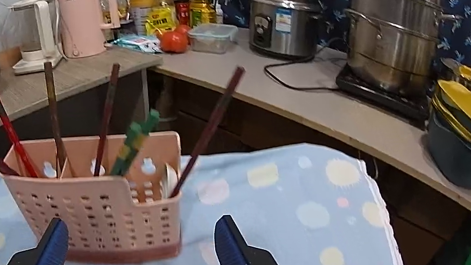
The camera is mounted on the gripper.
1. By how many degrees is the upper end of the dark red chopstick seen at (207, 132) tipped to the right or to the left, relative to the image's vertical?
To the right by 28 degrees
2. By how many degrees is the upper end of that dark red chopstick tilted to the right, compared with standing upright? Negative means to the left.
27
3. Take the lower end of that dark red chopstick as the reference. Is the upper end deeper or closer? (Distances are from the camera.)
Closer
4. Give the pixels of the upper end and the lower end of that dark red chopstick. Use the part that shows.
(242, 67) and (171, 197)
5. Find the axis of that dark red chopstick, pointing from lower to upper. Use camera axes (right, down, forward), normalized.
x=0.48, y=-0.82, z=-0.32
